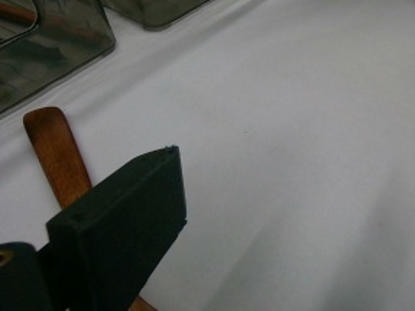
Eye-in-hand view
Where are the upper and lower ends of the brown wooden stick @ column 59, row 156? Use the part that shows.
column 39, row 108 and column 78, row 202
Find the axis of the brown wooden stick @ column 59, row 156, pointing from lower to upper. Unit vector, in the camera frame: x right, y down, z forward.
[-0.47, -0.69, 0.55]
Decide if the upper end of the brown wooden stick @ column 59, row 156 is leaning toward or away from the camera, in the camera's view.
away
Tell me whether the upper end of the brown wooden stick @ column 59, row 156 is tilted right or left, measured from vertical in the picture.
left
